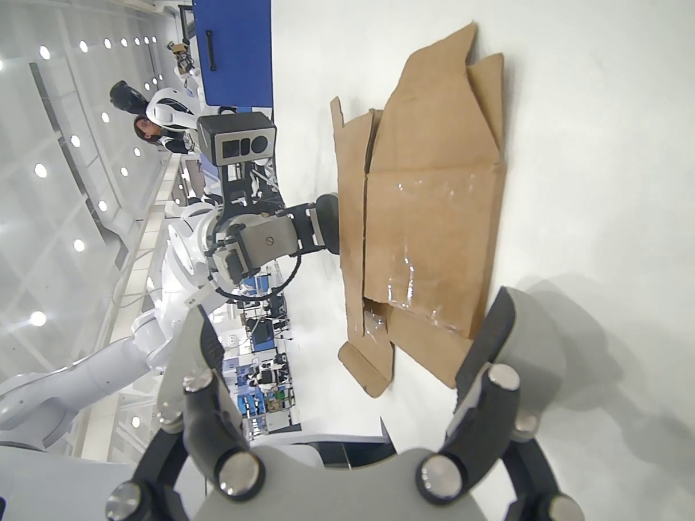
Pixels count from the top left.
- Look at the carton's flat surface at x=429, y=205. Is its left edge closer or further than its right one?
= further
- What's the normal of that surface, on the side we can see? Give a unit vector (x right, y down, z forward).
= [-0.88, 0.11, -0.47]
